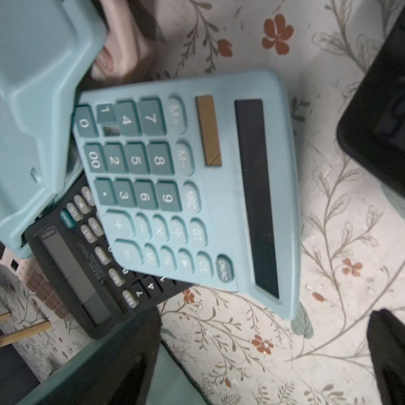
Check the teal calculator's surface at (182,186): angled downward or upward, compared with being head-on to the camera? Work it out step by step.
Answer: Normal (right, down, forward): [-0.55, 0.41, -0.73]
Result: down
